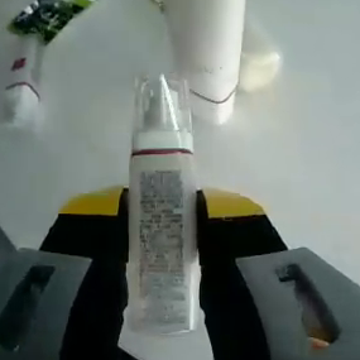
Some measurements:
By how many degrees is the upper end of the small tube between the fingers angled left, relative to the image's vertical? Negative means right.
1

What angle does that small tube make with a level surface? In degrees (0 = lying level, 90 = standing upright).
1°

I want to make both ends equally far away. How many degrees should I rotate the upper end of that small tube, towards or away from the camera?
Turn it 15° towards the camera

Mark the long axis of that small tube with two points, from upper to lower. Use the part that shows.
161,75 and 165,333

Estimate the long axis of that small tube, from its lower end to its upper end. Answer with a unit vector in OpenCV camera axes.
(-0.05, -0.96, 0.29)

